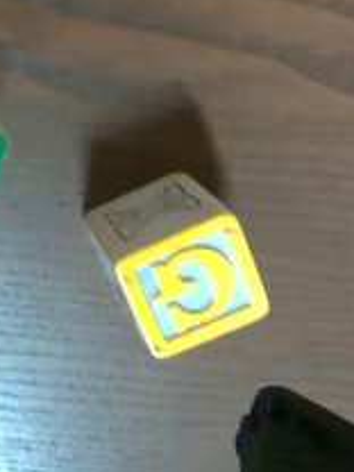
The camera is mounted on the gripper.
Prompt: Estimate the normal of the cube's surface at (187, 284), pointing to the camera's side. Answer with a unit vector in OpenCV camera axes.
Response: [0.32, 0.39, -0.86]

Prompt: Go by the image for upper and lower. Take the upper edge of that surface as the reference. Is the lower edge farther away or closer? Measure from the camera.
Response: farther away

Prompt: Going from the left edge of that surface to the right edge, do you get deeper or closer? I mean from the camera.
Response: deeper

